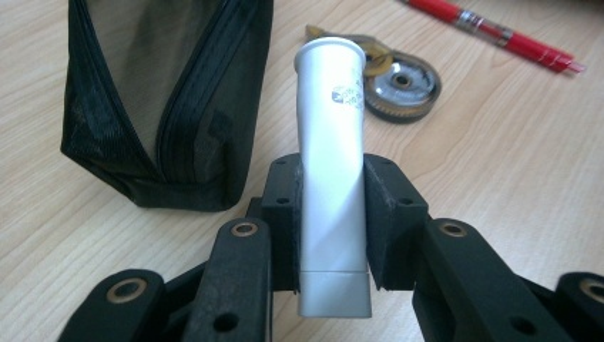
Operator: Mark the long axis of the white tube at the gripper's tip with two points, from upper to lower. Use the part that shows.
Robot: (328, 38) and (336, 317)
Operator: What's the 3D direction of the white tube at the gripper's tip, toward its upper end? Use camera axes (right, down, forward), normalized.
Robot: (0.00, -0.95, 0.31)
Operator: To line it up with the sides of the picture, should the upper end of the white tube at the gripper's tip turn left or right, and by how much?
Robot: turn it 2 deg right
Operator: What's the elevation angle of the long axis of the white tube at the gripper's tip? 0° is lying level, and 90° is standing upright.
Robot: 11 deg
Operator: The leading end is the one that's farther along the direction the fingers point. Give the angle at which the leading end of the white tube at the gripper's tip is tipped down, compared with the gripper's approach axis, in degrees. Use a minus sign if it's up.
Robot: -55
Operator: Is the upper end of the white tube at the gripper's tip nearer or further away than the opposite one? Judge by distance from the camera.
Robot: further away
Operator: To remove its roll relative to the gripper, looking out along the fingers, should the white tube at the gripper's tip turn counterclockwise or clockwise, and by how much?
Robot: 0 deg
